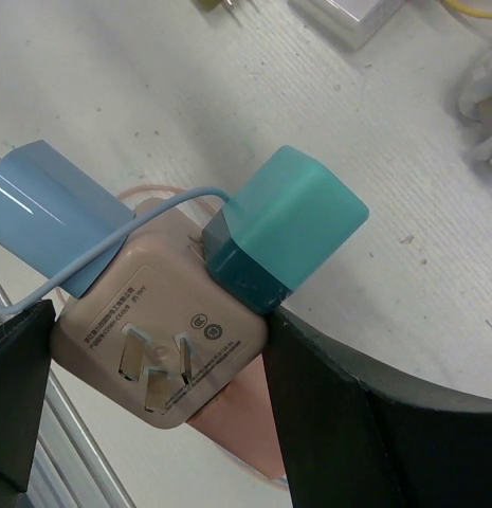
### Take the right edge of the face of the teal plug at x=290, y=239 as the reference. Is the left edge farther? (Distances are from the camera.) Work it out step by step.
Normal (right, down, forward): x=0.14, y=0.34, z=-0.93
Result: no

